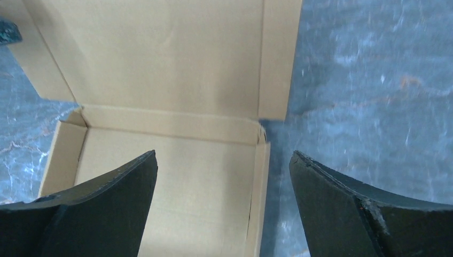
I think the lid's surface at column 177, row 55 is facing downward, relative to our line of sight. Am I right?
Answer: Yes.
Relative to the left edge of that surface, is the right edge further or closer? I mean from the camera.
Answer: Closer.
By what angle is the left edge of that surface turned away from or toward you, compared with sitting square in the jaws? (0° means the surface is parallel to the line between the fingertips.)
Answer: 12° away.
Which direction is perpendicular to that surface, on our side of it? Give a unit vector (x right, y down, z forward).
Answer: x=-0.20, y=0.65, z=-0.73
